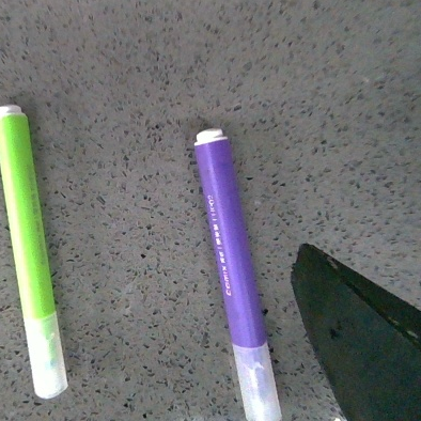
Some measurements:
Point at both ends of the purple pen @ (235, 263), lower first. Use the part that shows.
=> (267, 420) and (207, 129)
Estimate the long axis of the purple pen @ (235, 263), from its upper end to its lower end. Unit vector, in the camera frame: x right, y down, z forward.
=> (0.18, 0.98, 0.13)
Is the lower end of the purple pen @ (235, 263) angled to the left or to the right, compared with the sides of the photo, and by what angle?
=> 12 deg right
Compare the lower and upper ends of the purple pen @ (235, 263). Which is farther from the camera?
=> Lower
